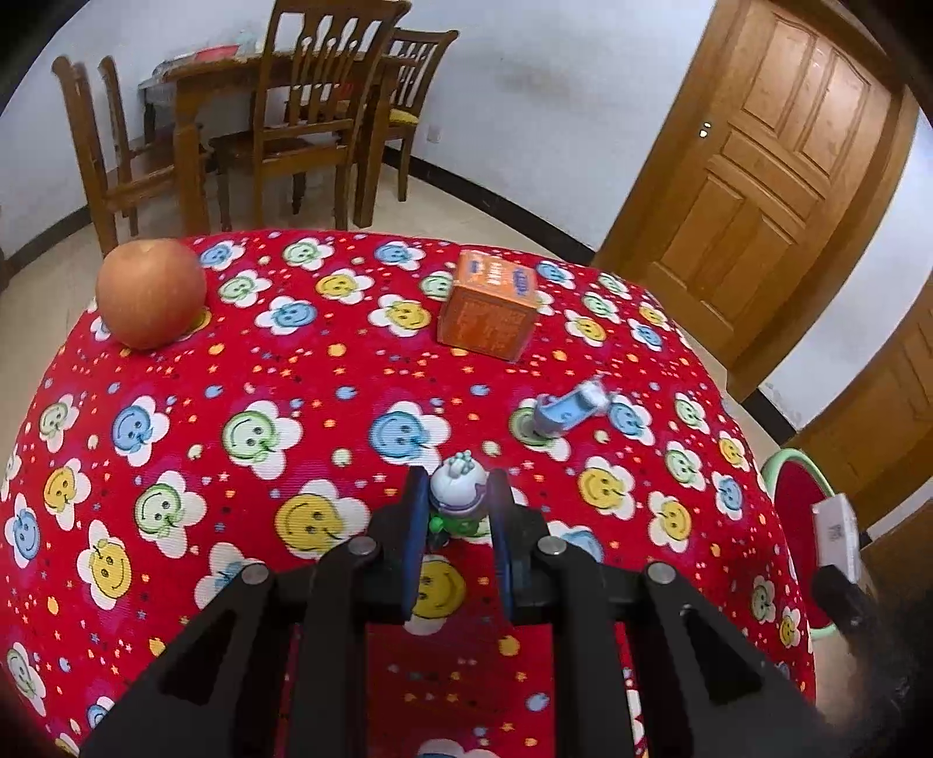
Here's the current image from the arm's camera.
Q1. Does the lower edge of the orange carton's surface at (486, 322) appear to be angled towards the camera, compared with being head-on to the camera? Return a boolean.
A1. False

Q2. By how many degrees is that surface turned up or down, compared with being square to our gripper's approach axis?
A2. Down by 31°.

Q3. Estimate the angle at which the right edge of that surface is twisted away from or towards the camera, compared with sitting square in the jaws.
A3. Towards by 6°.

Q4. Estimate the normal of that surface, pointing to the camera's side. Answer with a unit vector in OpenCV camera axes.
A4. [-0.09, 0.71, -0.70]

